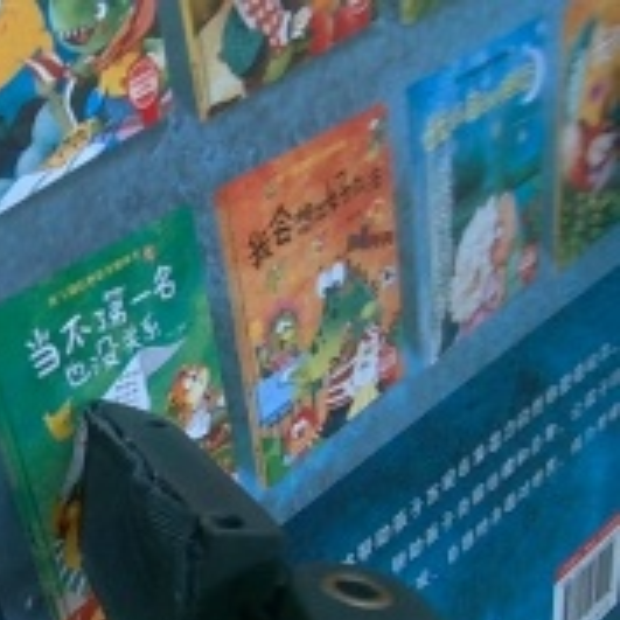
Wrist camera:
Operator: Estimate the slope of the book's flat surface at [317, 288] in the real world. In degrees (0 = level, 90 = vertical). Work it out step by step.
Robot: Normal (right, down, forward): x=0.80, y=0.08, z=-0.60
Up: x=0.38, y=-0.71, z=-0.60
Result: 53 degrees
